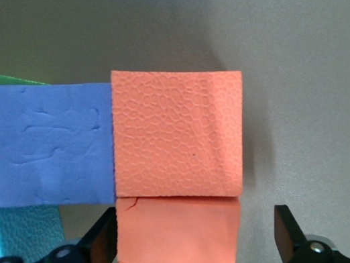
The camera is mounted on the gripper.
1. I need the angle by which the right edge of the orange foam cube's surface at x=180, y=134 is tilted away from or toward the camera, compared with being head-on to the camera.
9 degrees toward the camera
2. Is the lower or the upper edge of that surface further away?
The lower edge
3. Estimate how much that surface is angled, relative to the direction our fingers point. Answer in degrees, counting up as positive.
2
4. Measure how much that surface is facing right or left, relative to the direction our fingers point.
2 degrees left
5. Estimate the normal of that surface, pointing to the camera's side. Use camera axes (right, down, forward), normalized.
[-0.18, 0.14, -0.97]
